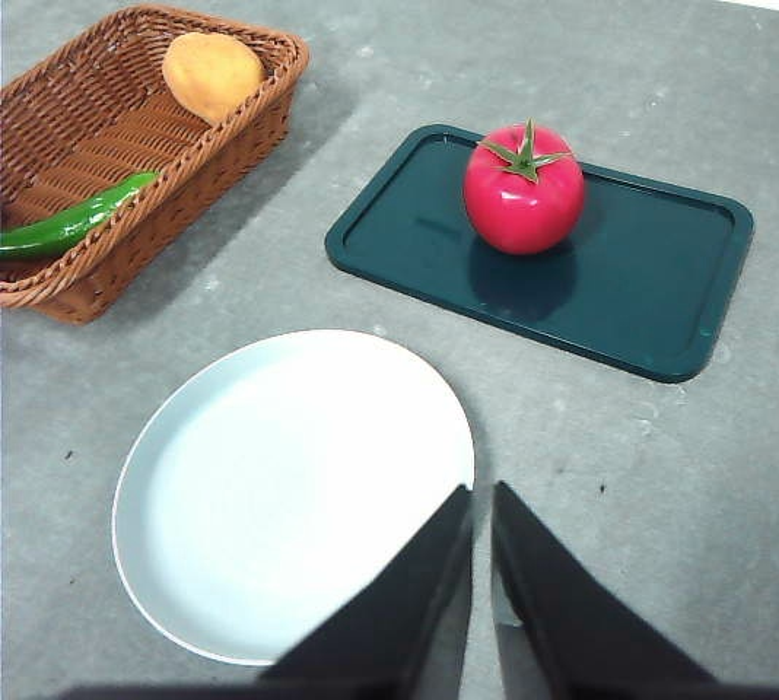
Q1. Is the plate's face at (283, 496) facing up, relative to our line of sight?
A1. Yes.

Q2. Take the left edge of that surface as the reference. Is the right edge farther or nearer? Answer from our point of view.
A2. Nearer.

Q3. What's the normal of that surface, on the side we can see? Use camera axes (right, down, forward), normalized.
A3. x=-0.14, y=-0.57, z=-0.81

